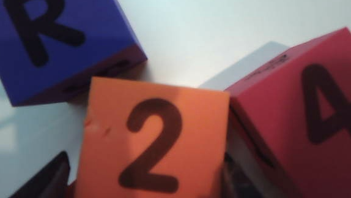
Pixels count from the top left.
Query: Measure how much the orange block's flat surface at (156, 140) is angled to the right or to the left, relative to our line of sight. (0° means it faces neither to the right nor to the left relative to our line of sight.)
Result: 0 degrees
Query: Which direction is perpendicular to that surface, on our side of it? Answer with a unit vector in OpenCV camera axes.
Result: [0.06, 0.01, -1.00]
